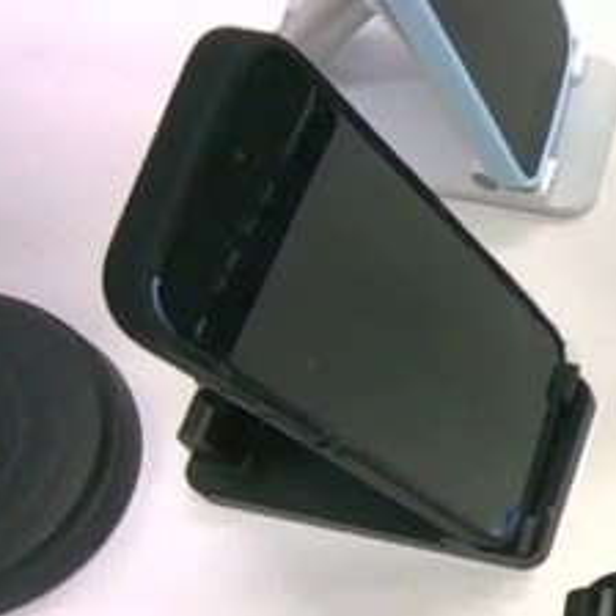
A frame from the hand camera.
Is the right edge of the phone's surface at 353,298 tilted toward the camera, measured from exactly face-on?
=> no
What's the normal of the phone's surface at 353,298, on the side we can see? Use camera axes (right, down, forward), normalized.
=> [0.77, 0.06, -0.64]
